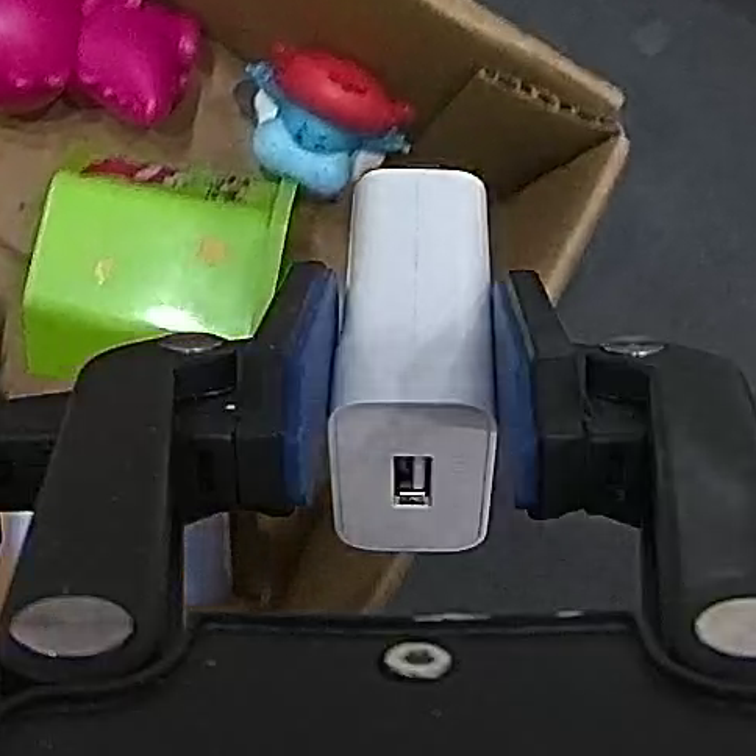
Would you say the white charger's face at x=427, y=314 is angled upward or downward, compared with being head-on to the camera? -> upward
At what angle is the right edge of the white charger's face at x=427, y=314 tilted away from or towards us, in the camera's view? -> 3° away from us
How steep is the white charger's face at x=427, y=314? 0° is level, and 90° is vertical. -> 26°
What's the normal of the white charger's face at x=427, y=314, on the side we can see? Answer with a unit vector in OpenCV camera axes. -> (0.00, -0.39, -0.92)
